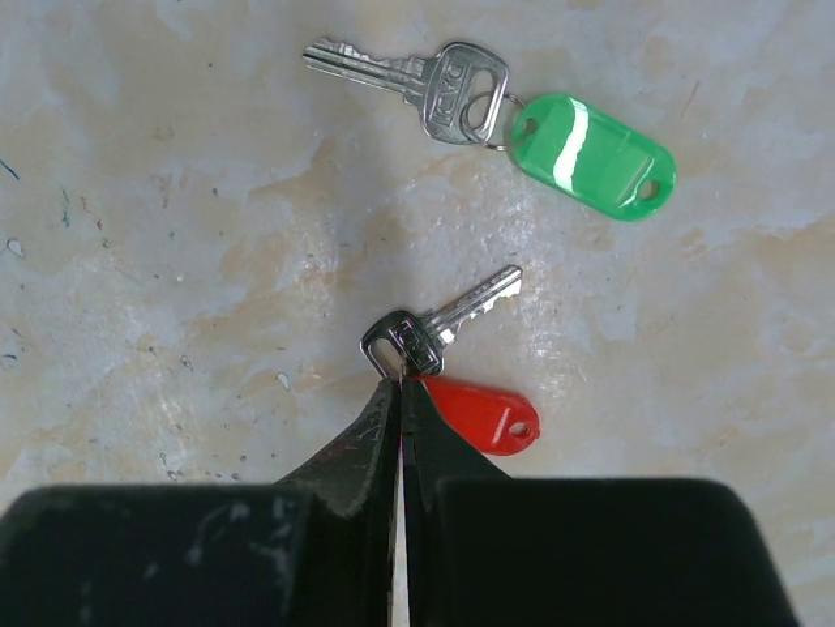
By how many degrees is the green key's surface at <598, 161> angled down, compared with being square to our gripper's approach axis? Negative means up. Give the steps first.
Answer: Normal (right, down, forward): x=0.01, y=0.43, z=-0.90
Fingers: x=0.00, y=-0.76, z=0.65
Result: -24
